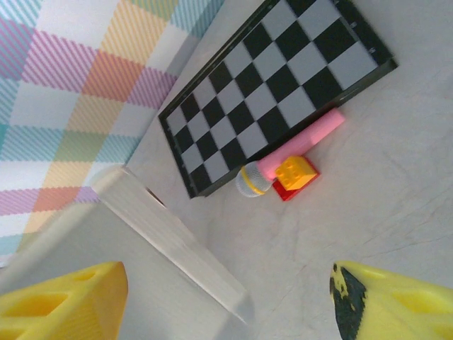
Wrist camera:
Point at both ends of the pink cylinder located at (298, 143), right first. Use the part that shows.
(342, 114) and (259, 170)

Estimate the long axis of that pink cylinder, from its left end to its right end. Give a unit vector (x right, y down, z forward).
x=0.76, y=-0.53, z=-0.38

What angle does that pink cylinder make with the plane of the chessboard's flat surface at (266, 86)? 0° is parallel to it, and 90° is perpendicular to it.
10°

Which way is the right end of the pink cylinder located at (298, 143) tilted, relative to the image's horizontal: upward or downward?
up

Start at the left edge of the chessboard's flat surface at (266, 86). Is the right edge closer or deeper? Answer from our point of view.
closer

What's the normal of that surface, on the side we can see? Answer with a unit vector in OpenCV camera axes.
x=-0.61, y=0.02, z=-0.79

